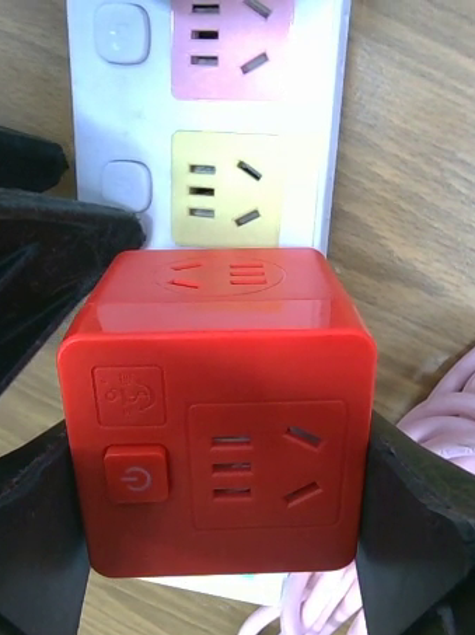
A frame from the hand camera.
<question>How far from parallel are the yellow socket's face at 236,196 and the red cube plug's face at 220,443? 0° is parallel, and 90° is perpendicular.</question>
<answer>12°.</answer>
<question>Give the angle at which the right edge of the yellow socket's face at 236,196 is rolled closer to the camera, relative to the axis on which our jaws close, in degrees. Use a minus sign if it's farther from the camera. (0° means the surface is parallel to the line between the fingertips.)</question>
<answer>9</answer>
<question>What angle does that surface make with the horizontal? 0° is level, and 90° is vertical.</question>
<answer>4°.</answer>
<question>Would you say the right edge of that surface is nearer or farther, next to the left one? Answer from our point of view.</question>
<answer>Nearer.</answer>
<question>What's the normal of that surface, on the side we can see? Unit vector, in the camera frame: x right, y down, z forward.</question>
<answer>[-0.17, 0.28, -0.95]</answer>
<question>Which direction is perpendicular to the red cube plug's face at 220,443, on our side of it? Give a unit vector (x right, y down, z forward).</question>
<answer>[0.03, 0.30, -0.95]</answer>
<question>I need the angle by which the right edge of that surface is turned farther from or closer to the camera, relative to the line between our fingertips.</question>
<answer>3° farther.</answer>
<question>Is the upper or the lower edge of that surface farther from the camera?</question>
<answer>Lower.</answer>
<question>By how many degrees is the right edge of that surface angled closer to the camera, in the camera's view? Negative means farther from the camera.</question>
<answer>-1</answer>
